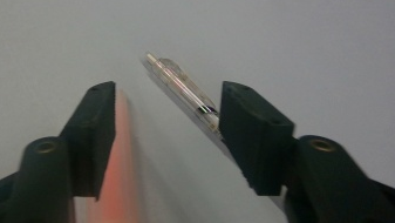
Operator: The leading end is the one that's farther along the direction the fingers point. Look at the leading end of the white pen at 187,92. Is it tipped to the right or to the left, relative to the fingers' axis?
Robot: to the left
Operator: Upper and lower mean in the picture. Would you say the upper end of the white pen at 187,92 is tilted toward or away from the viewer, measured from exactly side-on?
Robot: away from the viewer
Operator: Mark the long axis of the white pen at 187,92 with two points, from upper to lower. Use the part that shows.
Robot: 148,52 and 228,134
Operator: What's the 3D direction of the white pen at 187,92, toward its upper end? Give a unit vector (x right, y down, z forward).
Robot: x=-0.68, y=-0.73, z=0.10
